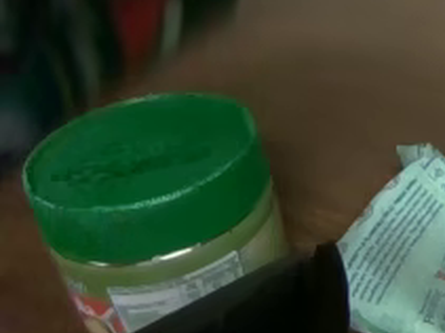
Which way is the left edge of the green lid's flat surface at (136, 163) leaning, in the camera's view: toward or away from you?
away from me

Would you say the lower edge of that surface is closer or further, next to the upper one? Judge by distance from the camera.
closer

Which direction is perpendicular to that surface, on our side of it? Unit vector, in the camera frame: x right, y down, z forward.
(-0.19, -0.74, -0.64)

